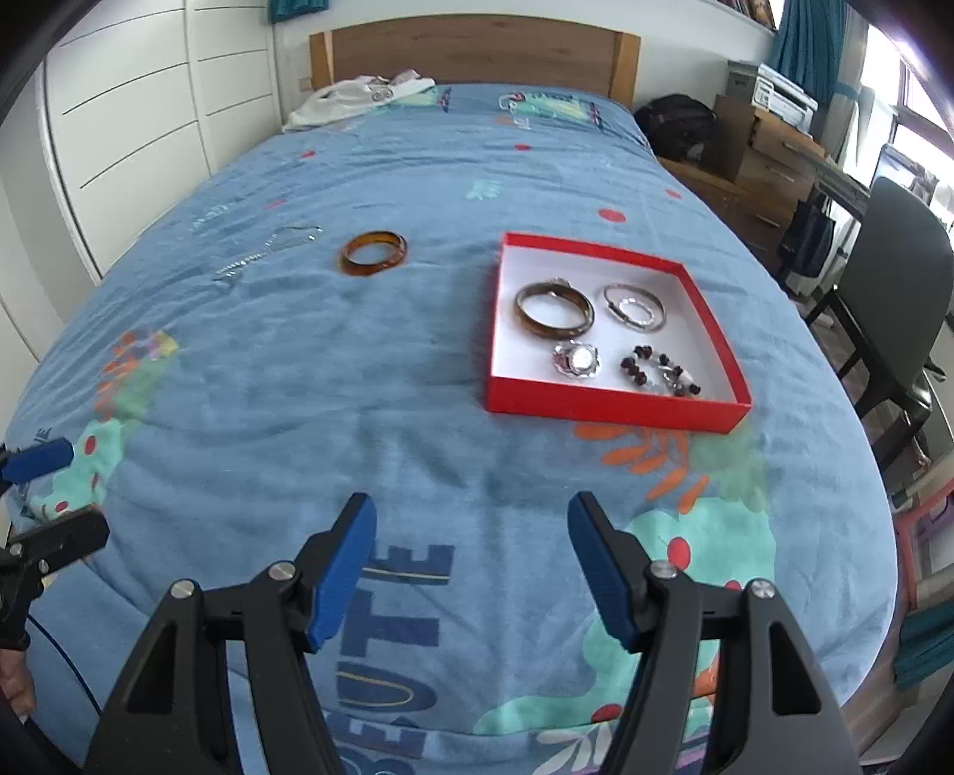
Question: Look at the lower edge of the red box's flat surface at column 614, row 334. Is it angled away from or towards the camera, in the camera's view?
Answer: towards

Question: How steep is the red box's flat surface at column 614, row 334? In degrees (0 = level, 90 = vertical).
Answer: 2°

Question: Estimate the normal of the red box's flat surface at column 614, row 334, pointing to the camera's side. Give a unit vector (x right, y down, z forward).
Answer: x=0.03, y=-0.63, z=-0.78

